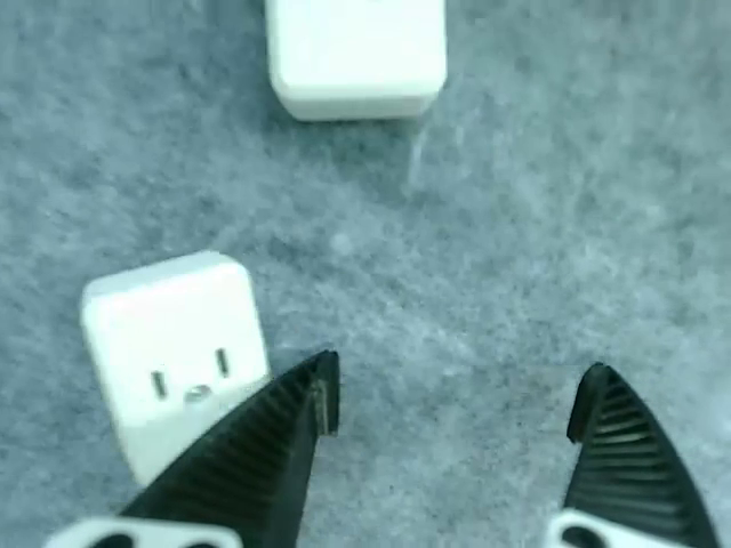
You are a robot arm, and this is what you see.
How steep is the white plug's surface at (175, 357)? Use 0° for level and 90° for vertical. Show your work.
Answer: Normal (right, down, forward): [0.11, 0.21, -0.97]
Up: [-0.03, 0.22, -0.97]
Result: 8 degrees
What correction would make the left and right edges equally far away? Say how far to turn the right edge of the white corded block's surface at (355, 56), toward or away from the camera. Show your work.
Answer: Normal (right, down, forward): [-0.02, 0.10, -1.00]
Result: turn it away from the camera by 2 degrees
